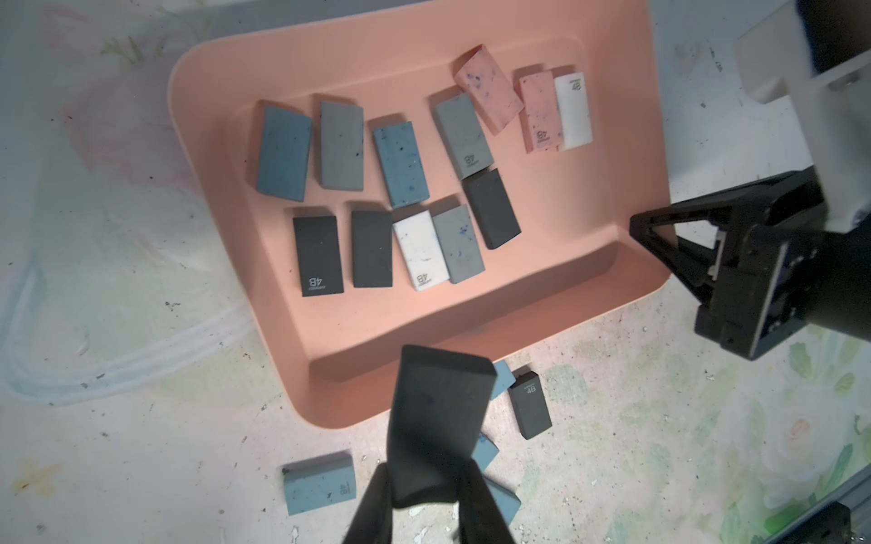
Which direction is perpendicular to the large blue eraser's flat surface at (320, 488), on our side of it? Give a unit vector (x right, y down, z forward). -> (0.25, 0.11, -0.96)
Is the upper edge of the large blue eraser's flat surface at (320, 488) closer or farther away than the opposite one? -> closer
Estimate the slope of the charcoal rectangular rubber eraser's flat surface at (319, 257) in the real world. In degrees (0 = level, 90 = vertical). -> 1 degree
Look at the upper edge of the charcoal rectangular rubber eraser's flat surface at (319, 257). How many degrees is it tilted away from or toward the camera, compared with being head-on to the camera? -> toward the camera by 3 degrees
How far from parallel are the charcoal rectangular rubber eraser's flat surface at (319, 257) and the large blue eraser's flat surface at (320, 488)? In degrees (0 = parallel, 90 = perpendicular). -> 1 degree
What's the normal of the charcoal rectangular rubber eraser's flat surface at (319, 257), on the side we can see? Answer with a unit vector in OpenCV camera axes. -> (0.27, 0.10, -0.96)
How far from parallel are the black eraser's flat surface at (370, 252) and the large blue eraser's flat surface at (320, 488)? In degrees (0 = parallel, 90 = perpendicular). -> 2 degrees
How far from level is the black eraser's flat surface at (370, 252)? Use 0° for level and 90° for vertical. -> 3 degrees
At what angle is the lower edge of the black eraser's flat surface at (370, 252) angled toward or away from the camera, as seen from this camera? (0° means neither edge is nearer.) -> away from the camera by 1 degree
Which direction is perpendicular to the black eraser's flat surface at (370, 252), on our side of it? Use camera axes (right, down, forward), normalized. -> (0.23, 0.08, -0.97)
